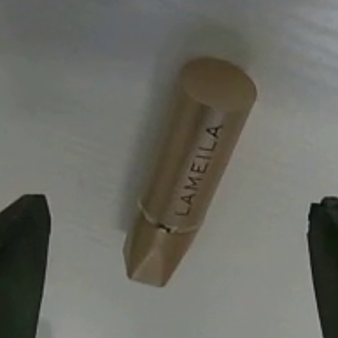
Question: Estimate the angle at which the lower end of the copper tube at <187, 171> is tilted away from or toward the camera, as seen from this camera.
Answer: away by 44 degrees

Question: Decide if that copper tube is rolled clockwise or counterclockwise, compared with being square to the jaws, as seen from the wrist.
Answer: clockwise

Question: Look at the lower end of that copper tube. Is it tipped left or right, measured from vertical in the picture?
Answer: left

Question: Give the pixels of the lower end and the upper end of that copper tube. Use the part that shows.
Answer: <142, 283> and <231, 63>

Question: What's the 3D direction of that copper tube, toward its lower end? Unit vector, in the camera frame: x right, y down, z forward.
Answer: [-0.26, 0.68, 0.68]

